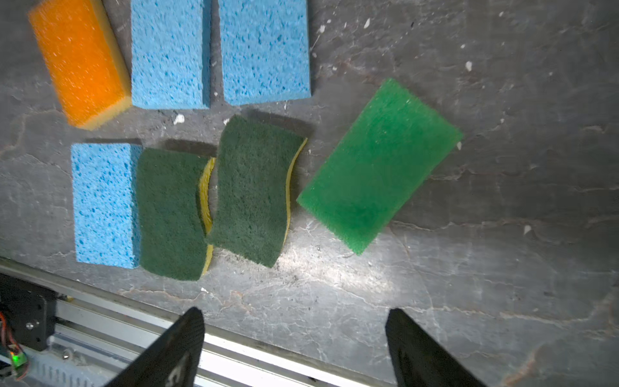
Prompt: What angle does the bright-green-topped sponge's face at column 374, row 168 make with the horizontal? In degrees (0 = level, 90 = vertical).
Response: 0 degrees

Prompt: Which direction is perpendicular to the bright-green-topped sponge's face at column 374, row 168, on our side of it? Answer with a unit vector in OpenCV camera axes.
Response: [-0.12, 0.08, -0.99]

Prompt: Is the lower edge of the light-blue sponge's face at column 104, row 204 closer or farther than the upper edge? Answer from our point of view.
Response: farther

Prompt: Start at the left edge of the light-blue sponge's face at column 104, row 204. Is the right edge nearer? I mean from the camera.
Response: yes

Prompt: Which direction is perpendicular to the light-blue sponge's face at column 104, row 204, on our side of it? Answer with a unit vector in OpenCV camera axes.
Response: [-0.13, 0.08, -0.99]

